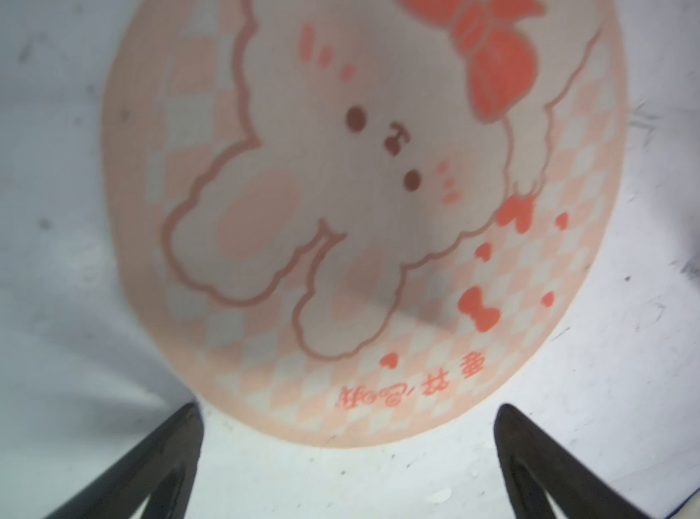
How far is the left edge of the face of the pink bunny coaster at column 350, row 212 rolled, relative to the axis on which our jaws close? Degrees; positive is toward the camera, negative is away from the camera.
18
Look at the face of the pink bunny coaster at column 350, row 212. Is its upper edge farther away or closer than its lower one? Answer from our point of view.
closer
